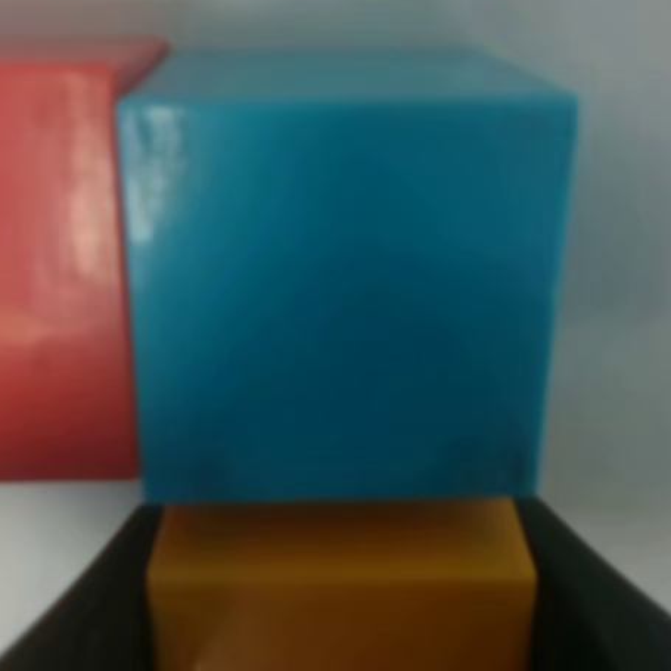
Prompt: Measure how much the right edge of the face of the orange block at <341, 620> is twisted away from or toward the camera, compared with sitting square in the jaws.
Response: 2° toward

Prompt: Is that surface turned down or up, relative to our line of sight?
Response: Down

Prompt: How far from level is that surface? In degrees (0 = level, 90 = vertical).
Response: 3°

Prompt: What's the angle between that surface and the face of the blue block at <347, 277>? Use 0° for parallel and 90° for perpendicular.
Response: 4°

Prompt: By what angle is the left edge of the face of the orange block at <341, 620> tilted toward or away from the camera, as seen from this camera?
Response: 2° toward

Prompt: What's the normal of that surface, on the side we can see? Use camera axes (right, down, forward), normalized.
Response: [0.03, 0.39, -0.92]

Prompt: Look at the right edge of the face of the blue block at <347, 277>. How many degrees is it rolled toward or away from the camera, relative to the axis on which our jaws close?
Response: 2° toward

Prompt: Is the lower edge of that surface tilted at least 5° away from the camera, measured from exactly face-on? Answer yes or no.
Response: Yes

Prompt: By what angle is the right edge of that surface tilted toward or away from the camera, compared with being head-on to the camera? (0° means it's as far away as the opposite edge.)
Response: 3° away

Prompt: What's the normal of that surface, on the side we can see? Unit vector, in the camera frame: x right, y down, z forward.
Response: [0.04, 0.33, -0.94]

